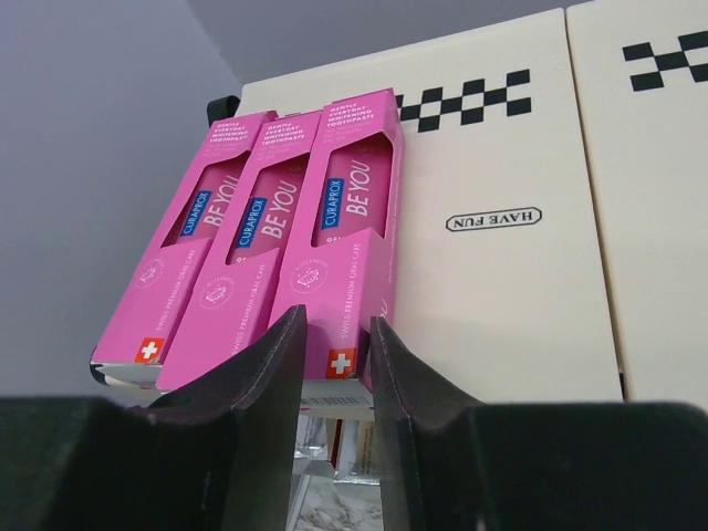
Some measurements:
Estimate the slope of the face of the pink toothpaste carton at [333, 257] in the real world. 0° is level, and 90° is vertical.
4°
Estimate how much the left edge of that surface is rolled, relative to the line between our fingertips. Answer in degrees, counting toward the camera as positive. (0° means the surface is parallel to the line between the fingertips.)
-16
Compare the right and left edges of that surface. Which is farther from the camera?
left
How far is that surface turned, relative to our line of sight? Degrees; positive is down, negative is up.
-40
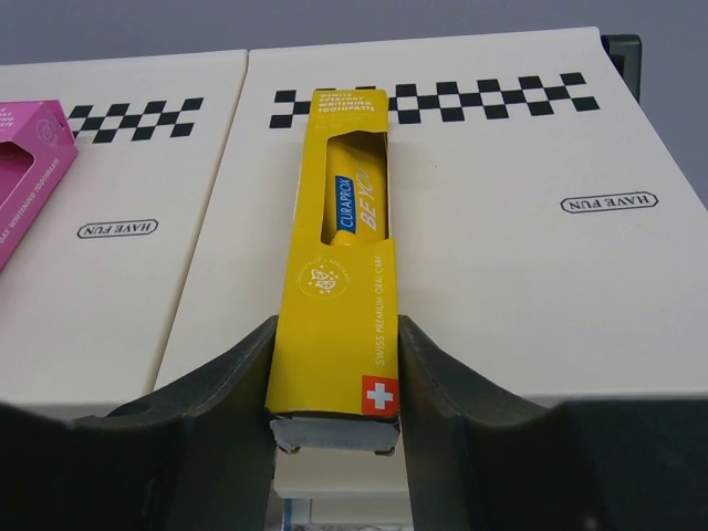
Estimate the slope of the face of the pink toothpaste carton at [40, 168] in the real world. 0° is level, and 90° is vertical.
86°
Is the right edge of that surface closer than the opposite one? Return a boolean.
false
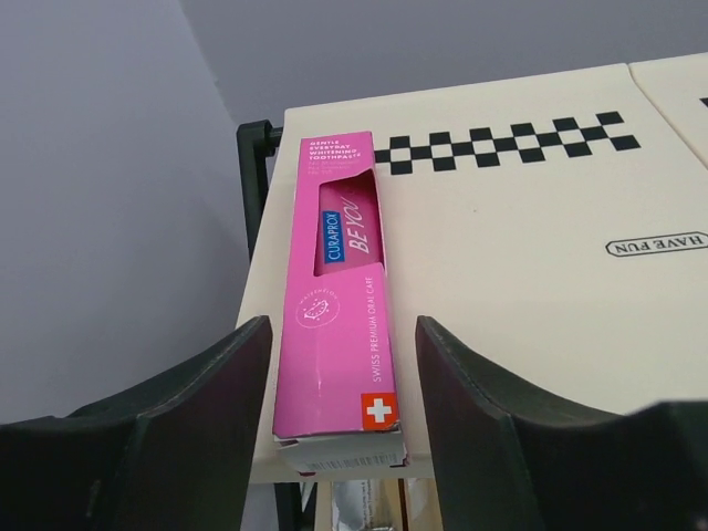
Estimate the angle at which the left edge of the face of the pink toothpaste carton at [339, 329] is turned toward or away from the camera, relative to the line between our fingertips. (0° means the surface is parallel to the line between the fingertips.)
away by 6°
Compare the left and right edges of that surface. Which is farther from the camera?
left
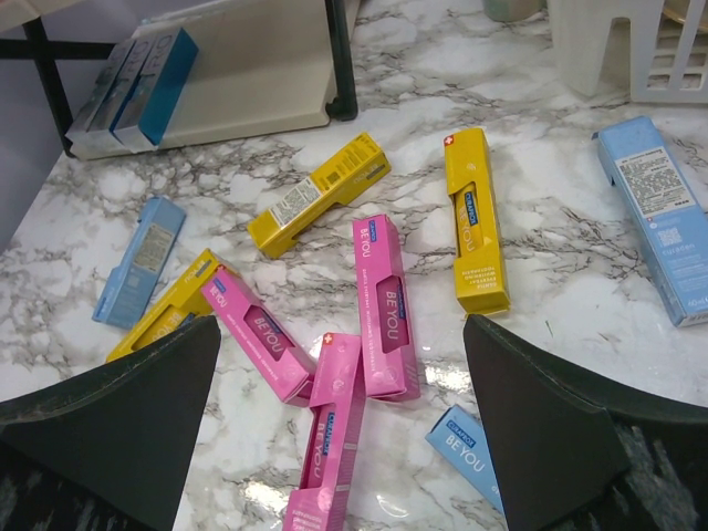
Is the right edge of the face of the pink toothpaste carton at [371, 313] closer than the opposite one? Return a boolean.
true
